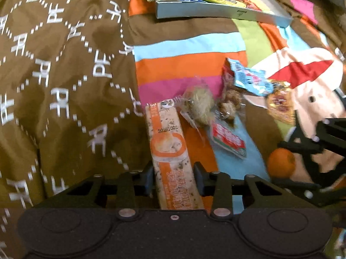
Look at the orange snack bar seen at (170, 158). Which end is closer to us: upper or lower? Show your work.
Ends: upper (158, 101); lower (184, 213)
Axis, lower to upper (right, down, forward): x=-0.22, y=-0.84, z=0.49
Result: the lower end
